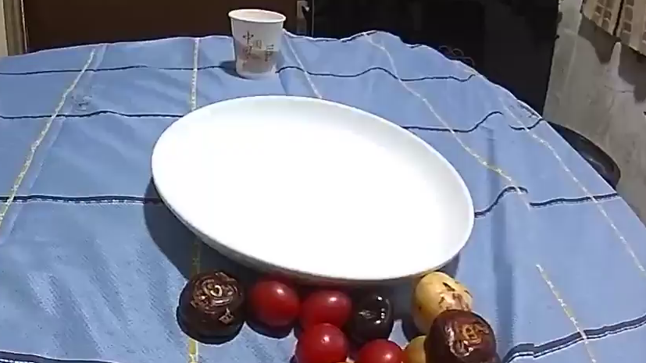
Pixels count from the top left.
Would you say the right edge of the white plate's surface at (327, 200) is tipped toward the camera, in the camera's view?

No.

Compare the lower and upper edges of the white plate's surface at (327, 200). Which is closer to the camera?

Lower.

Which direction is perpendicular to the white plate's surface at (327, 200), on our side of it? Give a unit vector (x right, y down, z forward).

(0.17, -0.84, -0.52)

